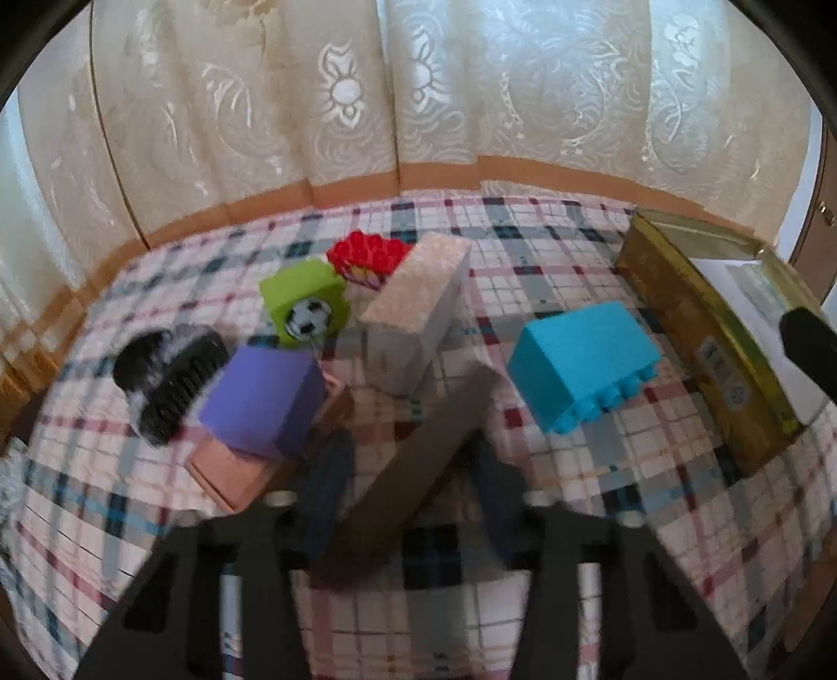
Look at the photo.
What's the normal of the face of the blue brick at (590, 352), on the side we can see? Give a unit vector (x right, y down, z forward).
[0.04, -0.63, -0.78]
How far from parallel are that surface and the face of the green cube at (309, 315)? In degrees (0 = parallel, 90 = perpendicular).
82°
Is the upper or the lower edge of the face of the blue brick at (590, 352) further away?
upper
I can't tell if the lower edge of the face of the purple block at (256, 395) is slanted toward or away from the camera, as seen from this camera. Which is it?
toward
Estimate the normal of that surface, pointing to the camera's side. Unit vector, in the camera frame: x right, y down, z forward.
[-0.03, -0.67, -0.74]
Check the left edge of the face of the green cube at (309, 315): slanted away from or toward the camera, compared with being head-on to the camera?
toward
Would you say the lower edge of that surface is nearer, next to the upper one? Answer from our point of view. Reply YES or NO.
NO
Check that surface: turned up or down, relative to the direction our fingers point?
down
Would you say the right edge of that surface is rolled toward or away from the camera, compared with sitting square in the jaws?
away
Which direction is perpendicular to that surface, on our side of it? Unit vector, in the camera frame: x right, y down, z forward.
[0.53, 0.57, -0.62]
